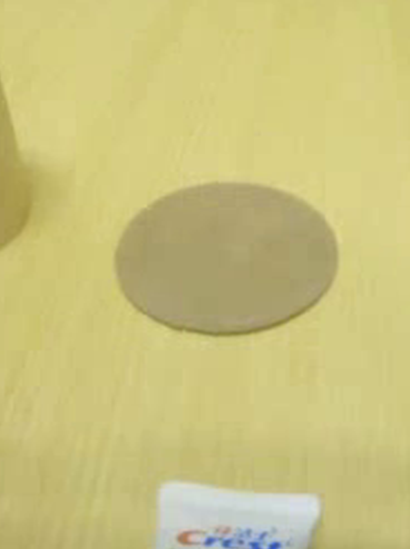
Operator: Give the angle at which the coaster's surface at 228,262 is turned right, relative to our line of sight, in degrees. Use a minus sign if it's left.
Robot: -3
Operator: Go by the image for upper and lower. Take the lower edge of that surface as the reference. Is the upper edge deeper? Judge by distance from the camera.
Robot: Yep.
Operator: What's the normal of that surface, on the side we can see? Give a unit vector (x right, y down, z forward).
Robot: x=-0.06, y=-0.71, z=-0.71
